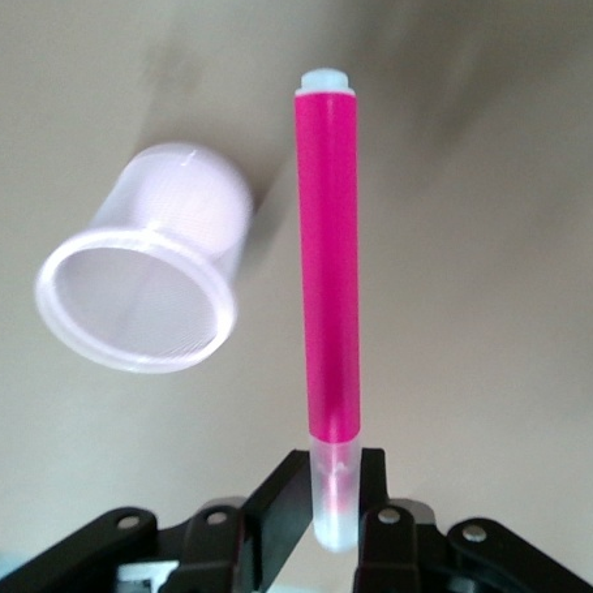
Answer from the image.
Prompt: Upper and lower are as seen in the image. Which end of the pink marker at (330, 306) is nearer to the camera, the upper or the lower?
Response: The upper end

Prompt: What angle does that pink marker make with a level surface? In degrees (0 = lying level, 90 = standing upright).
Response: 24 degrees

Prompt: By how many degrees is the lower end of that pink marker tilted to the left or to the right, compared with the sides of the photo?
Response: 1 degree to the right

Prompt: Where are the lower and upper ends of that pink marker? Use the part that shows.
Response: (335, 551) and (325, 69)

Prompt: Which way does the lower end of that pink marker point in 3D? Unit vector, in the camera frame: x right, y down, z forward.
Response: x=0.04, y=0.95, z=0.30

